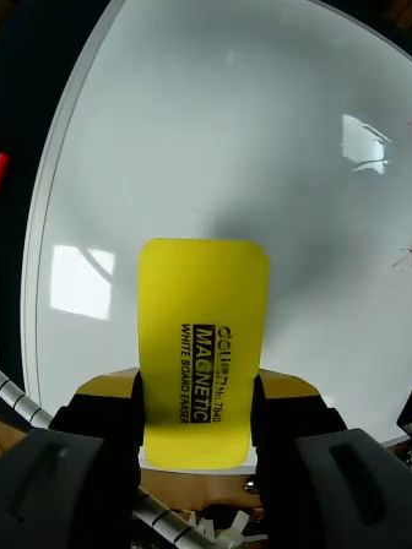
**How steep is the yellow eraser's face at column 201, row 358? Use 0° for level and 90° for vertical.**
8°.

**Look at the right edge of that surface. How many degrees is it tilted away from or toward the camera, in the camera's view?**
3° away.

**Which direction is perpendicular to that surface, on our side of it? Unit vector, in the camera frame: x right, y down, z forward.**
[0.07, 0.02, -1.00]

